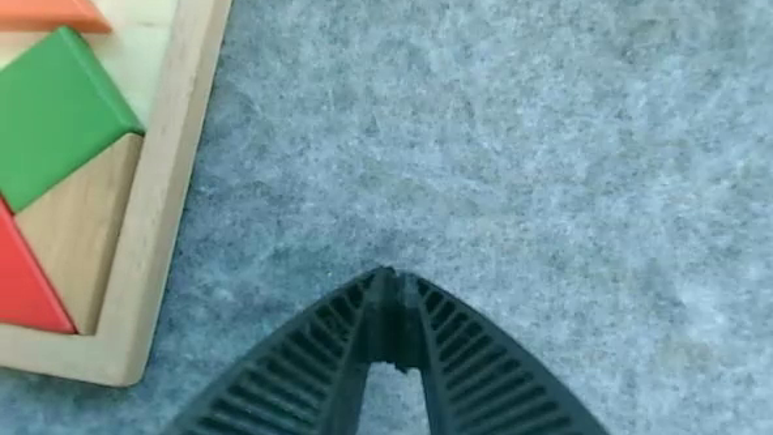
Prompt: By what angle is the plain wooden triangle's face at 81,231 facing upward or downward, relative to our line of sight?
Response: Up by 6°.

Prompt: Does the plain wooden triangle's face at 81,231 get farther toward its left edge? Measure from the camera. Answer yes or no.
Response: Yes.

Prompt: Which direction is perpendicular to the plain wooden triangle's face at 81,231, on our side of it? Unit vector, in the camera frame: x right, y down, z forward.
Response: x=-0.10, y=-0.10, z=-0.99

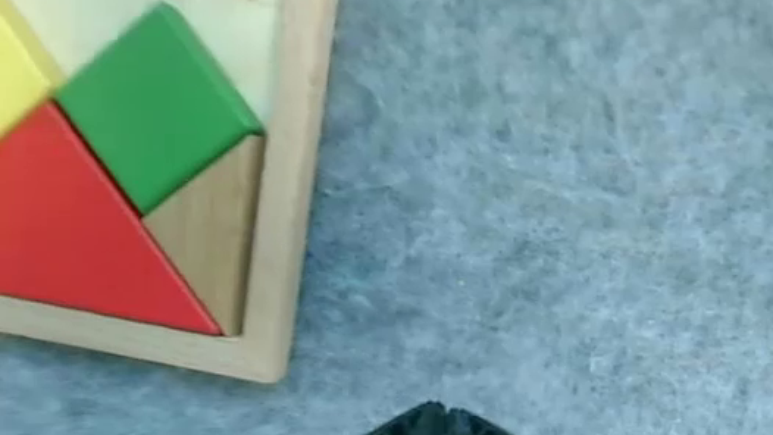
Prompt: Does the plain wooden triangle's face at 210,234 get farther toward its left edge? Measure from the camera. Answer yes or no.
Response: Yes.

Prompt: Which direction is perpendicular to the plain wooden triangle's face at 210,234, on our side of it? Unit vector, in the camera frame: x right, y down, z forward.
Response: x=-0.17, y=0.03, z=-0.98

